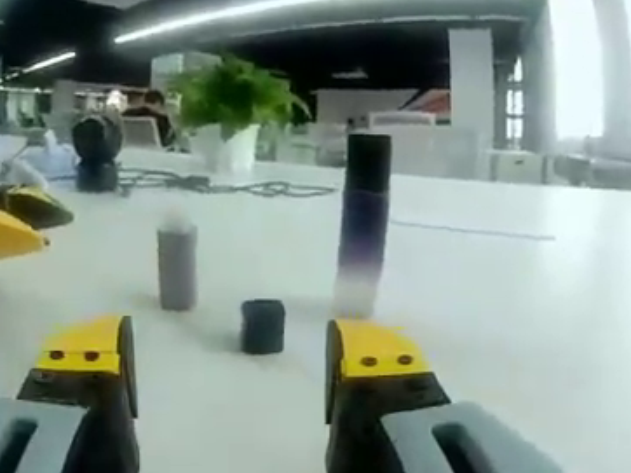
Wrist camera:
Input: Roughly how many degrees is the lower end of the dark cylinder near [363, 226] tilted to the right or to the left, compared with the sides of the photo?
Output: 5° left.
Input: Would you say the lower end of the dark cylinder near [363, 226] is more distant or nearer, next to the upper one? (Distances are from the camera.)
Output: More distant.
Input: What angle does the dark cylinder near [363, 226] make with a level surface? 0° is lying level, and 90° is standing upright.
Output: 89°.
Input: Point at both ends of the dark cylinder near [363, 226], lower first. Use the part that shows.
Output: [352, 317] and [369, 134]
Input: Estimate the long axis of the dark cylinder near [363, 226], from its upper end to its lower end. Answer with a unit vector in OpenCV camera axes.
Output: (-0.06, 0.96, 0.26)
